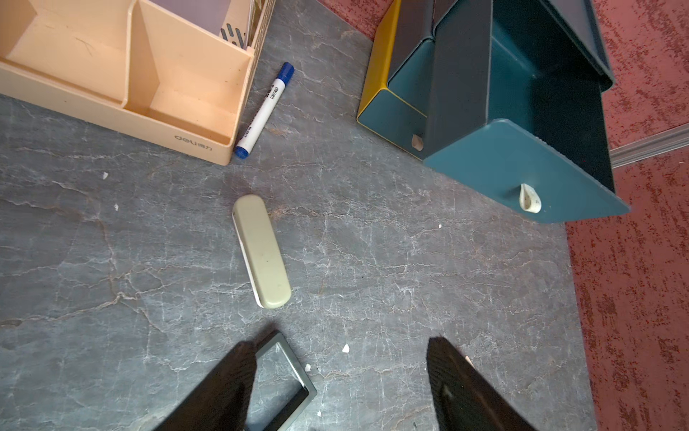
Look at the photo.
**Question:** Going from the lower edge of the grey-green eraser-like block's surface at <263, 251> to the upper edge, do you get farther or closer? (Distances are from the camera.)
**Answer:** Farther.

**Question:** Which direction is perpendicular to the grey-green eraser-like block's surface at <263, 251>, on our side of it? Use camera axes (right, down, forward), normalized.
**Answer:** x=0.41, y=-0.27, z=-0.87

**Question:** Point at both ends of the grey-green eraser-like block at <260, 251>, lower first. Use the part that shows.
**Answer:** <276, 308> and <246, 195>

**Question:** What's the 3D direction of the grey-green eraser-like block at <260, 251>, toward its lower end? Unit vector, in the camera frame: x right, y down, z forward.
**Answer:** x=0.32, y=0.94, z=-0.13

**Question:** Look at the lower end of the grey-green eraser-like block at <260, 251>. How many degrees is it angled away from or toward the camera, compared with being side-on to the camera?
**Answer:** Toward by 6 deg.

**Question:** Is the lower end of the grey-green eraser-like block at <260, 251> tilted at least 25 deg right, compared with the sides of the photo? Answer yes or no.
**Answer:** No.

